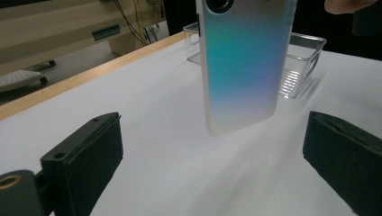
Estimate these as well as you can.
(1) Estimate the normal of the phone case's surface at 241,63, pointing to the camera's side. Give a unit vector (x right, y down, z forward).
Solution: (0.32, 0.54, -0.78)
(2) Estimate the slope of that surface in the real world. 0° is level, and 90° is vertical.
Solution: 86°
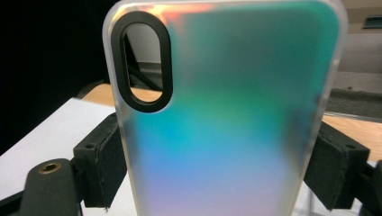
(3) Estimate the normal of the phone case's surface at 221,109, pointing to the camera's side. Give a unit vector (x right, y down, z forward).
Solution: (-0.04, 0.44, -0.90)
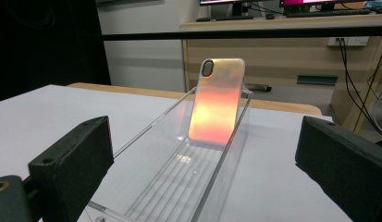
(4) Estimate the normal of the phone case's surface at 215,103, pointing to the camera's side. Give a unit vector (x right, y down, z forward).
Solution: (-0.28, -0.21, -0.94)
